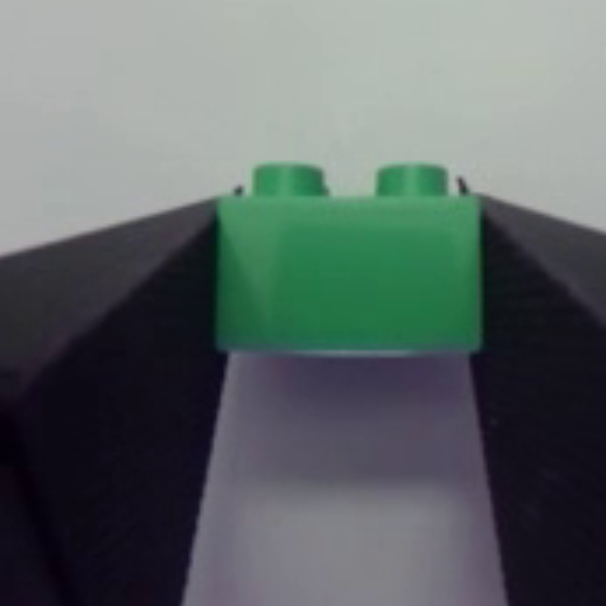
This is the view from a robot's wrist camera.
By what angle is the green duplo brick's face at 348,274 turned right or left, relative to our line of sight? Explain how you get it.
Normal (right, down, forward): [-0.08, 0.12, -0.99]
Result: Left by 1 degree.

